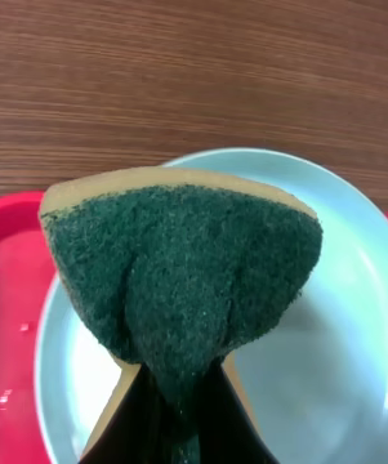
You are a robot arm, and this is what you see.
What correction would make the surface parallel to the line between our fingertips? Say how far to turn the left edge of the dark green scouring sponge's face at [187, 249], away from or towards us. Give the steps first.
Normal (right, down, forward): (0.18, 0.12, -0.98)
Line between the fingertips: (1.00, 0.01, 0.03)
Result: turn it away from us by 9°
